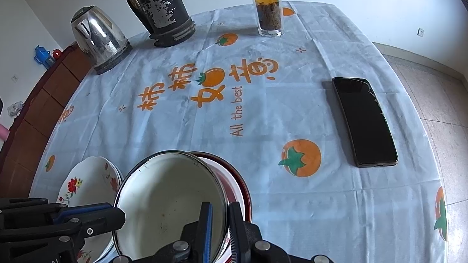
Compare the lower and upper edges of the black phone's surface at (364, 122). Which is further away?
upper
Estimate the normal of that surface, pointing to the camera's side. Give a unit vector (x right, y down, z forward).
(-0.21, -0.54, -0.81)
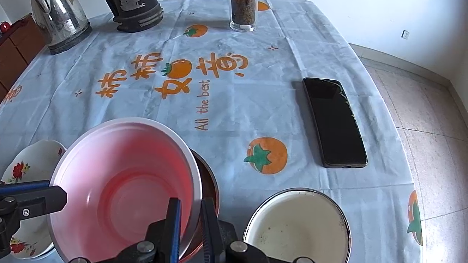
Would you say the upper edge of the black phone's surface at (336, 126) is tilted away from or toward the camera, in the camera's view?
away
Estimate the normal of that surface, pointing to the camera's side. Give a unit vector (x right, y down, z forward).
(0.01, -0.57, -0.82)
